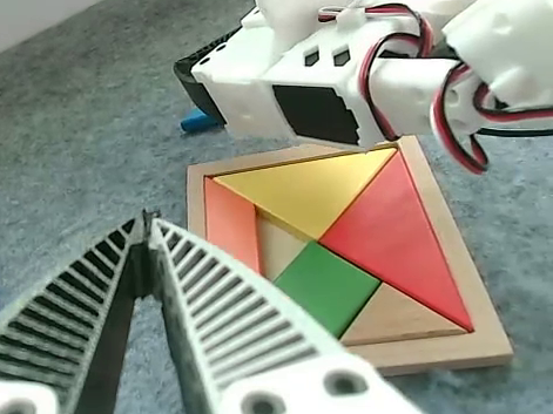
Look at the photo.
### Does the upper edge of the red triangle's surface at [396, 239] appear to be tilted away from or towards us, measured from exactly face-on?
Away

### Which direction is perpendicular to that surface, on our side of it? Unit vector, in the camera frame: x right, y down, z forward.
(-0.11, -0.60, -0.79)

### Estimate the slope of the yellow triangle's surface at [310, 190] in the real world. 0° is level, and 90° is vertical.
0 degrees

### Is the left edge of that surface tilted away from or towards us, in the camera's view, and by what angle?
Away by 6 degrees

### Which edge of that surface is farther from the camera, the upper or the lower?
Upper

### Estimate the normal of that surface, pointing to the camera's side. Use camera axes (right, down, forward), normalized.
(-0.12, -0.60, -0.79)

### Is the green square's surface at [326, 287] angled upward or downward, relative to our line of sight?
Up

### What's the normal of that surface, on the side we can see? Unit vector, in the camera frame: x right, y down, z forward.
(-0.11, -0.61, -0.79)

